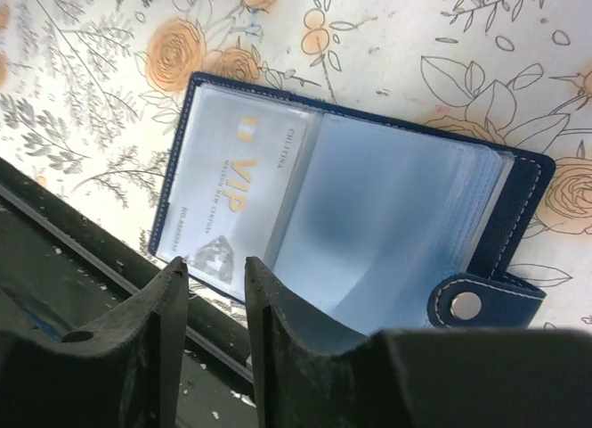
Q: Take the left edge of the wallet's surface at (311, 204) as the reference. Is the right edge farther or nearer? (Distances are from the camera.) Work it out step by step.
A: Normal (right, down, forward): (-0.36, 0.02, -0.93)
Result: nearer
